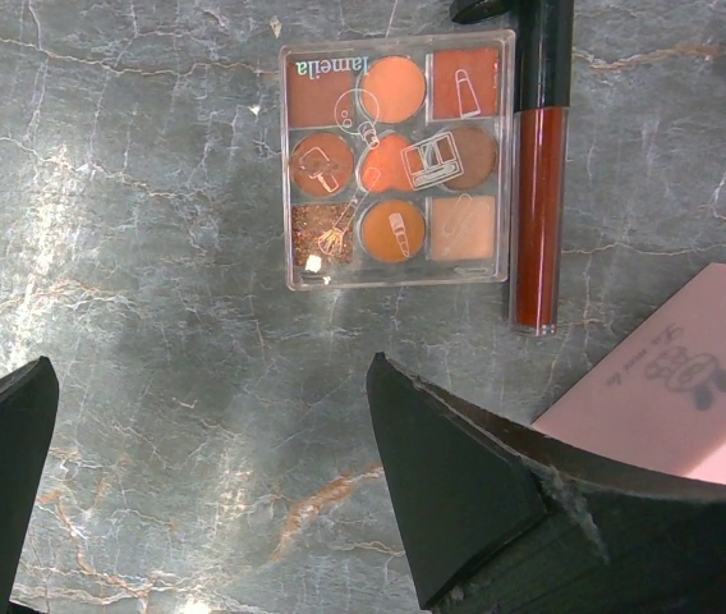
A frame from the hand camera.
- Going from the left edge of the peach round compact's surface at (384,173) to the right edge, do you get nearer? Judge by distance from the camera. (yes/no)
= No.
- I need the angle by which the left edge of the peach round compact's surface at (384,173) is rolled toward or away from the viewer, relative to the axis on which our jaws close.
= 5° away.
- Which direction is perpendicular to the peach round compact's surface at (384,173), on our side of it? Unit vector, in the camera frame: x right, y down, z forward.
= x=0.16, y=0.22, z=-0.96
